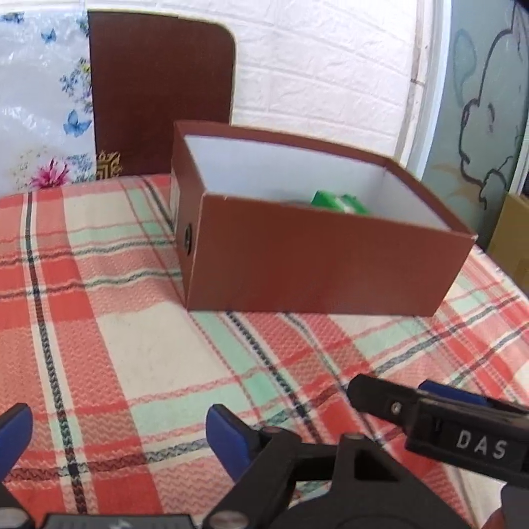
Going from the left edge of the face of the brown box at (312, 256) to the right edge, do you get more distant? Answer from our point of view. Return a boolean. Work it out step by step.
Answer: Normal (right, down, forward): [0.24, 0.64, -0.73]
Result: true
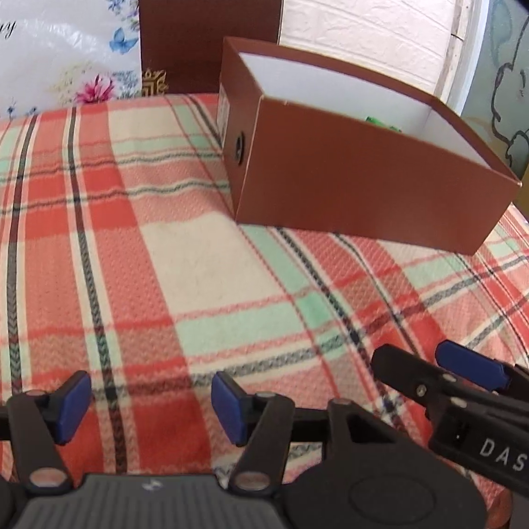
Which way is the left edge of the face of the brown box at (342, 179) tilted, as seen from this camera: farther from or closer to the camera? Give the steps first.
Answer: Normal (right, down, forward): [0.11, 0.79, -0.61]
Result: closer
